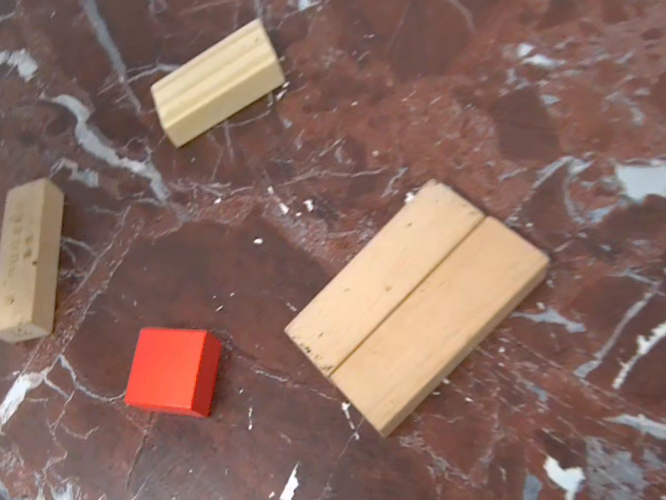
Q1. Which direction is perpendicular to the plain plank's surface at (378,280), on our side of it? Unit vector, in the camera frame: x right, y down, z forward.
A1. [-0.23, -0.47, -0.85]

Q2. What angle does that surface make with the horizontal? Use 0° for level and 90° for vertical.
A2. 1°

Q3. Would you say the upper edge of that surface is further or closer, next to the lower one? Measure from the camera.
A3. Further

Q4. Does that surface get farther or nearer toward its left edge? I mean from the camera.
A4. Farther

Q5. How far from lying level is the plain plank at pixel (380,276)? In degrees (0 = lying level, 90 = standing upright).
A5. 0°

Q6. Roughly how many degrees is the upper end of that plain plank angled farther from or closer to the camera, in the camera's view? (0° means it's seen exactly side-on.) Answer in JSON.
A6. {"direction": "farther", "degrees": 14}

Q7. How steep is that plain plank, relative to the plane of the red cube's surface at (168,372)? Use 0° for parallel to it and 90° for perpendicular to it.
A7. 0°

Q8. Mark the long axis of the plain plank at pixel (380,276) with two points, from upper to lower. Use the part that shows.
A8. (460,189) and (307,356)

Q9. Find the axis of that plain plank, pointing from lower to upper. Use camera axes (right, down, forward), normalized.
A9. [0.69, -0.70, 0.20]

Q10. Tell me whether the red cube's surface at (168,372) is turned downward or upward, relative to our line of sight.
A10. Up

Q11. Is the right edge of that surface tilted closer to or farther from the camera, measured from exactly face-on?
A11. Closer

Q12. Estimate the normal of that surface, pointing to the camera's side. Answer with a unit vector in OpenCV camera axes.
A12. [-0.23, -0.47, -0.85]

